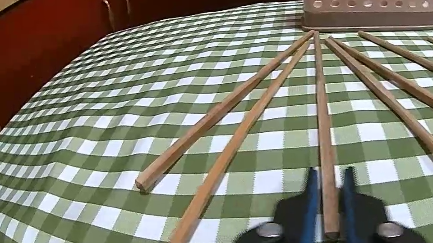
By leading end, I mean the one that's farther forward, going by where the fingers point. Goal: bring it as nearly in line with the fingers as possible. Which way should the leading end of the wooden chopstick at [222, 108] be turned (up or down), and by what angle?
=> turn it down by 19°
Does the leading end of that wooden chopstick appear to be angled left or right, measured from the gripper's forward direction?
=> right
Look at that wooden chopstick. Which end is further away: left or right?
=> right
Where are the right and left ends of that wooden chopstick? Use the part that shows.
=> [313, 33] and [139, 188]
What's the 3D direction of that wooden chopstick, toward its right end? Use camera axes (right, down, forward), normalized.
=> x=0.61, y=-0.56, z=0.55
